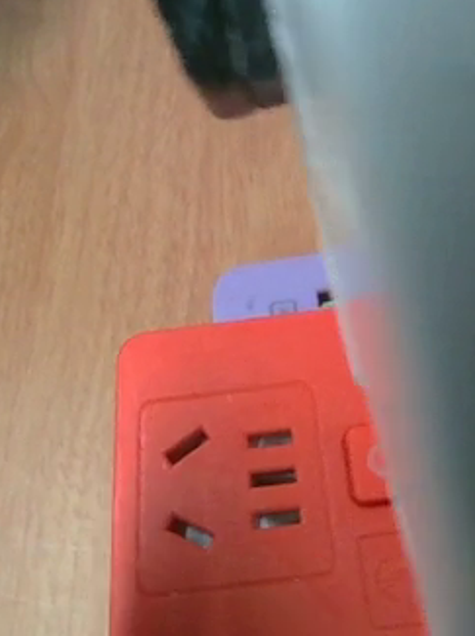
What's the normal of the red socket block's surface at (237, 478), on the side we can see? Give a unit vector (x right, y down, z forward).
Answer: (-0.15, -0.45, -0.88)
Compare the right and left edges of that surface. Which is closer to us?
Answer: right
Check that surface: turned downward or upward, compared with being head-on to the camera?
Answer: up
